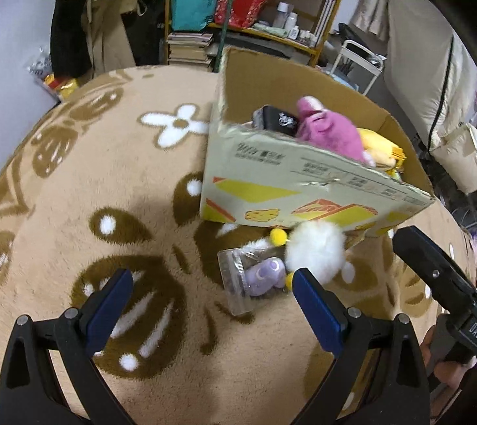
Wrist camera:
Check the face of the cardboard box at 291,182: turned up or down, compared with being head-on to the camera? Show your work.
Normal (right, down, forward): x=-0.01, y=0.90, z=-0.43
Result: Down.
